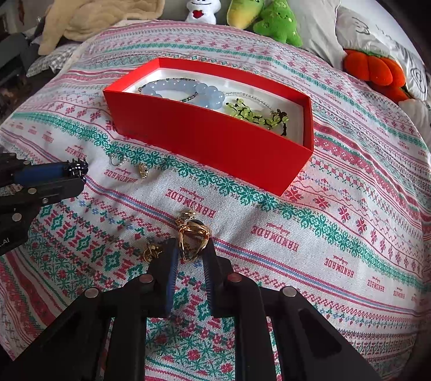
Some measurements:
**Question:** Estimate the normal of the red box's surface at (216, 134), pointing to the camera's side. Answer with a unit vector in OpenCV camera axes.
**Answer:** x=-0.39, y=0.75, z=-0.53

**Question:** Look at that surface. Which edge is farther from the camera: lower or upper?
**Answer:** The lower edge

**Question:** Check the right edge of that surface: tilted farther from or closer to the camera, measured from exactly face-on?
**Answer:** Closer to the camera

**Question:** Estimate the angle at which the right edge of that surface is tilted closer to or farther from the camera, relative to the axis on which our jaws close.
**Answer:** 27° closer to the camera

